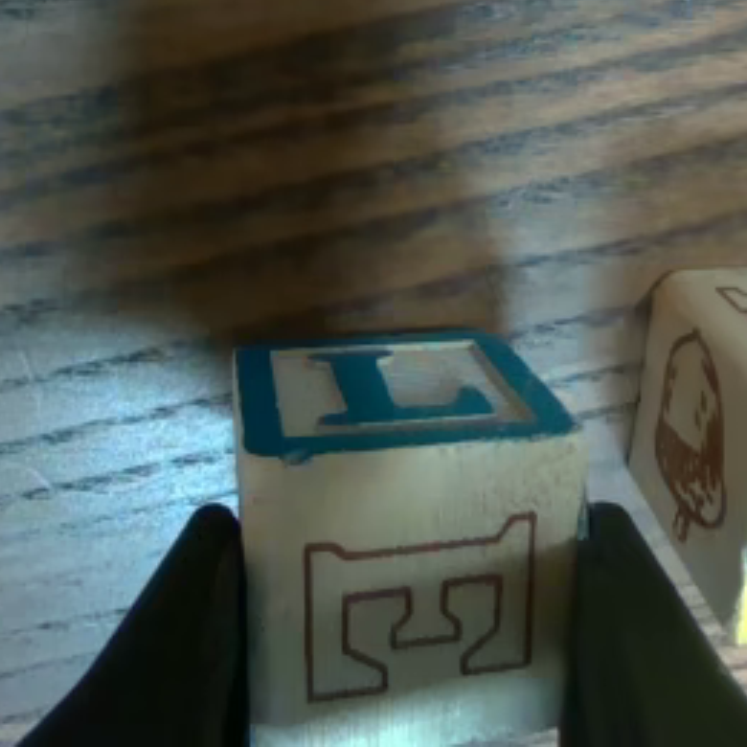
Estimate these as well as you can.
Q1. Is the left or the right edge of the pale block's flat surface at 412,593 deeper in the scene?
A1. right

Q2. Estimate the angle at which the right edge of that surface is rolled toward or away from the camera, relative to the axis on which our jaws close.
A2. away by 10 degrees

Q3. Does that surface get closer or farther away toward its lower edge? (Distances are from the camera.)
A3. farther away

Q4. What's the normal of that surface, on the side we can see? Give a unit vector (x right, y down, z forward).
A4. x=0.14, y=0.34, z=-0.93

